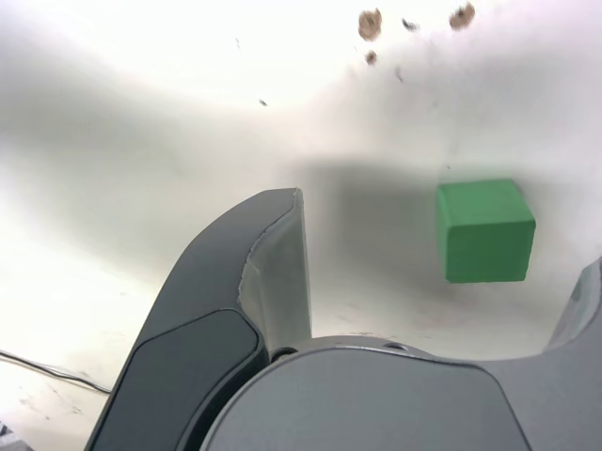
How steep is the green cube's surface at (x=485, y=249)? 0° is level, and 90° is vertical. 2 deg
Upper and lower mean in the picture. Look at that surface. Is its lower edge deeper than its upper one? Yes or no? Yes
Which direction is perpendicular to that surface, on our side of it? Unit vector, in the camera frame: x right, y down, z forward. [-0.14, 0.56, -0.82]
